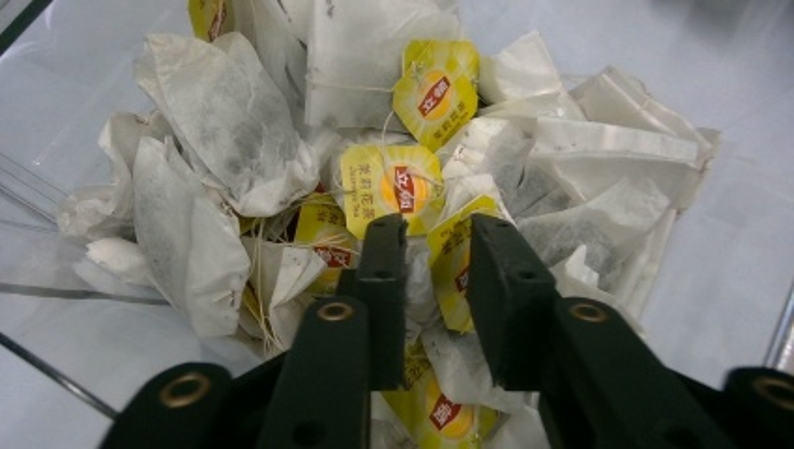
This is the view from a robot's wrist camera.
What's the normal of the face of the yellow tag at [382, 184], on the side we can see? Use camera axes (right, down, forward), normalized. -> x=0.28, y=-0.16, z=-0.95
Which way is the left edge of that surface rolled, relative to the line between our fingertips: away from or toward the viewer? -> toward the viewer
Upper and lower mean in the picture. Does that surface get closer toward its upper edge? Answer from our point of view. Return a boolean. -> false
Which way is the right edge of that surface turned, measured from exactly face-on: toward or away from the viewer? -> away from the viewer
